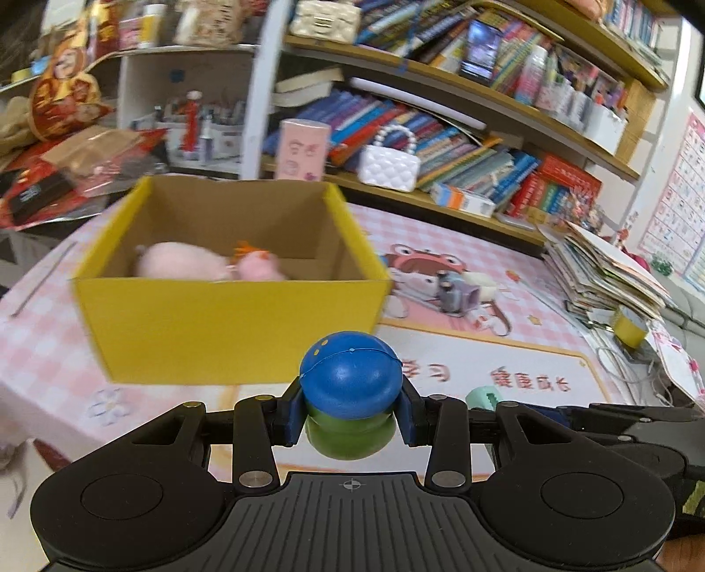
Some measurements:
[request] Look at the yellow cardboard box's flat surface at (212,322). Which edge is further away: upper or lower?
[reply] the lower edge
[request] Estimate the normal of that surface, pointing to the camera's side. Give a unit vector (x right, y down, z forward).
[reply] x=0.25, y=0.61, z=-0.75
